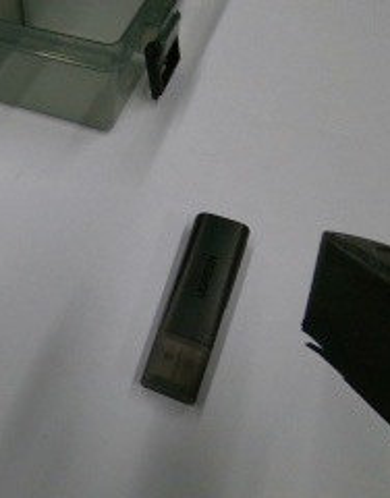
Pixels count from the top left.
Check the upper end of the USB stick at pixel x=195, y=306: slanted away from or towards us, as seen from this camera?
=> away from us
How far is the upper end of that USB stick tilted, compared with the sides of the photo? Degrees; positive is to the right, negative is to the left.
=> 19
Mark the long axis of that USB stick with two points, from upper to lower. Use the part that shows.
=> x=226, y=218 and x=164, y=394
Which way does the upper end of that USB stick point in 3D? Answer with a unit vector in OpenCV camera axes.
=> [0.29, -0.79, 0.54]
